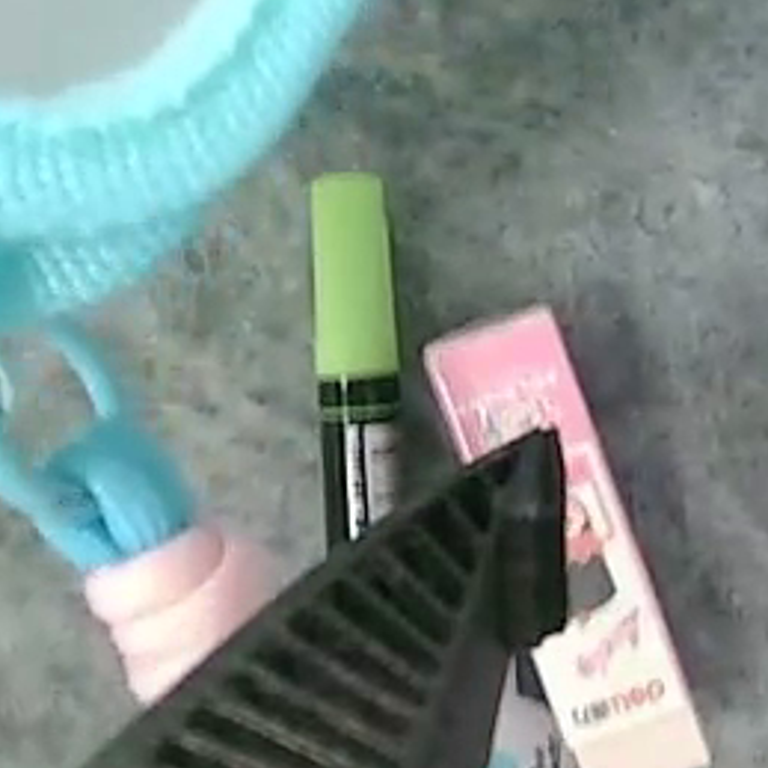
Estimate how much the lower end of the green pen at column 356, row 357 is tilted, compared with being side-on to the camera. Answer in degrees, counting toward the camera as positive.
2
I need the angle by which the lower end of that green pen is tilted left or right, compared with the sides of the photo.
Right by 2 degrees
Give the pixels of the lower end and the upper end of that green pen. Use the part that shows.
column 362, row 544 and column 350, row 173
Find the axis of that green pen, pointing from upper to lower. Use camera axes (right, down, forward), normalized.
(0.04, 1.00, -0.02)
